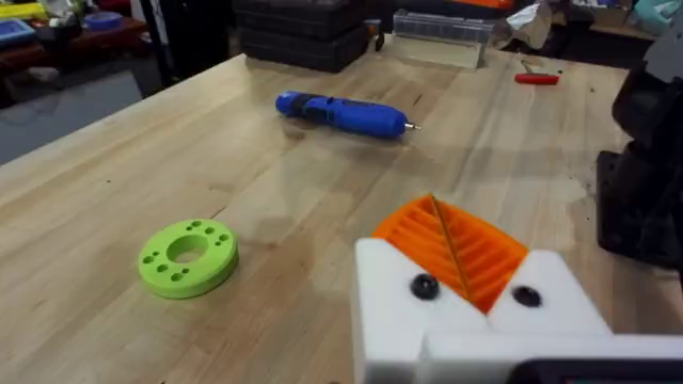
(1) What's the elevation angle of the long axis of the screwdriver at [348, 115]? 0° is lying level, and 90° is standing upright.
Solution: 0 degrees
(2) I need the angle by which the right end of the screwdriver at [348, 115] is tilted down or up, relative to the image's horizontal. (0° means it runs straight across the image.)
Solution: down by 12 degrees
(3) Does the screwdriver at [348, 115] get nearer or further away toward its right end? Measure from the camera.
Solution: nearer
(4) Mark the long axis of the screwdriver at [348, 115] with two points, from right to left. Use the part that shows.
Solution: [420, 131] and [276, 99]
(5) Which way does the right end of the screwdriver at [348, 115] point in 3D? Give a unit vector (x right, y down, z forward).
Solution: [0.90, 0.27, -0.35]
